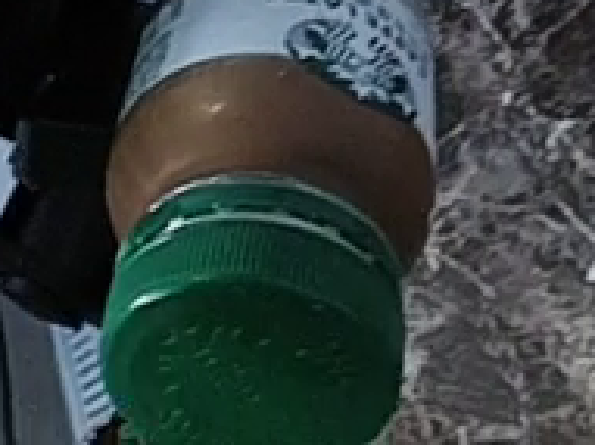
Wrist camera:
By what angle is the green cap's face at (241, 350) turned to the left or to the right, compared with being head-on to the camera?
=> left by 6°
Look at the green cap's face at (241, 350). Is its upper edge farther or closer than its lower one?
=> closer
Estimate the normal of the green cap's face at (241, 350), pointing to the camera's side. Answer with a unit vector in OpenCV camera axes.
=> (-0.04, 0.52, -0.85)
